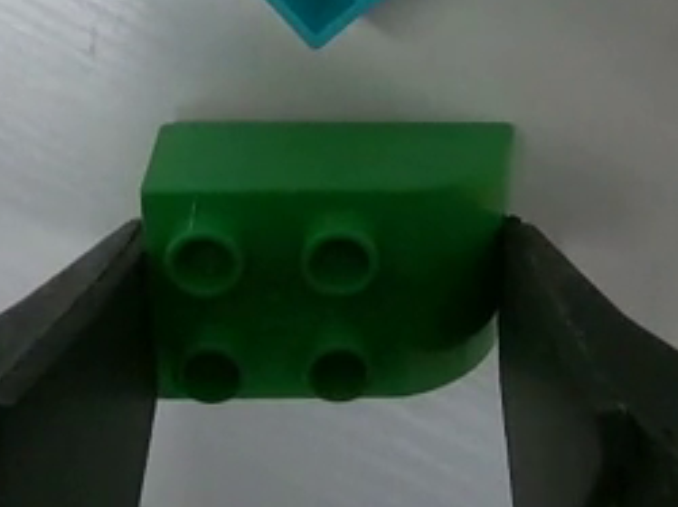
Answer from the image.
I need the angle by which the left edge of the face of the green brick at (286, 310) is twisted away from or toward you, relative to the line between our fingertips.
5 degrees toward me
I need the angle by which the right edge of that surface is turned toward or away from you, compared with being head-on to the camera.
0 degrees
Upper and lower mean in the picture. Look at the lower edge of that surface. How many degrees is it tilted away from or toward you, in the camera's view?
32 degrees away from me
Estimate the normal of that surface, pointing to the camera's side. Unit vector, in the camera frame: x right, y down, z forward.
[0.05, 0.48, -0.87]
